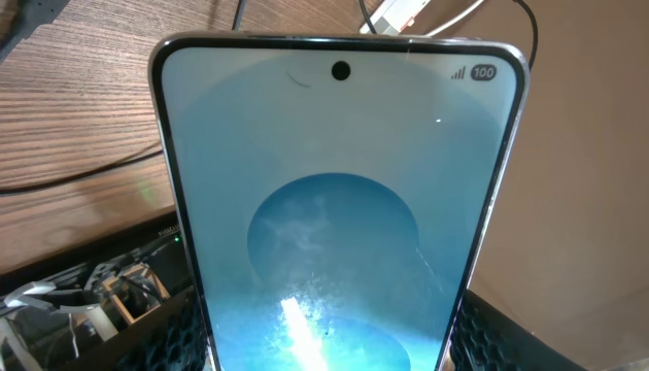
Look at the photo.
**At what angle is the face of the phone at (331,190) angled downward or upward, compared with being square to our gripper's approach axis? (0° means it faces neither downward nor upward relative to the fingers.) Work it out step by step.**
Normal (right, down, forward): x=-0.01, y=0.44, z=-0.90
Fingers: x=0.02, y=-0.44, z=0.90
Result: 0°

